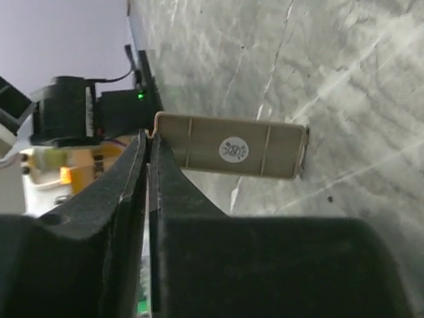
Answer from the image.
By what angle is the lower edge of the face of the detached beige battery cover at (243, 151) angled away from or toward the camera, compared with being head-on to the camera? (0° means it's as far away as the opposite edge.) 25 degrees away
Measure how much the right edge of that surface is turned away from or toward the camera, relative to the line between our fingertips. 7 degrees toward
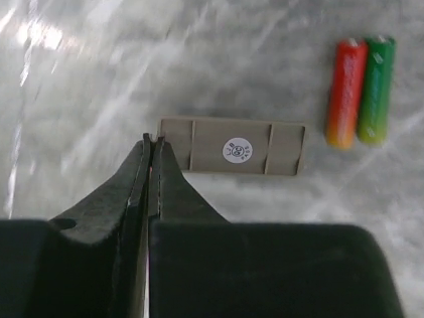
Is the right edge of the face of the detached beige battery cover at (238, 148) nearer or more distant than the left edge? more distant
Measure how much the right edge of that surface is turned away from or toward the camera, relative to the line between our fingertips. 1 degree away
